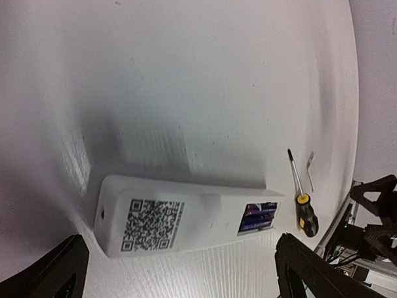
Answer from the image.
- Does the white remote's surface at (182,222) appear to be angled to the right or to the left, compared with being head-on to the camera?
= Right.
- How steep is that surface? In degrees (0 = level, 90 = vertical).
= 1 degree.
